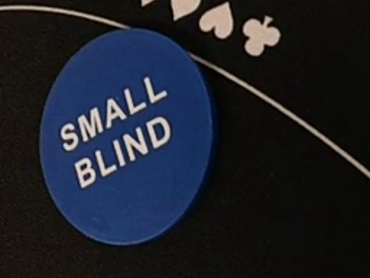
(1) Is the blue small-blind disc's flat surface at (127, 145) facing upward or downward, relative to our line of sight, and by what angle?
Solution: 6 deg up
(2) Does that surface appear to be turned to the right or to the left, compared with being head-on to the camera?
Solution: Left
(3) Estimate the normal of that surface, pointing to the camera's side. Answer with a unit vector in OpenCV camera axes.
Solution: x=-0.43, y=-0.10, z=-0.90
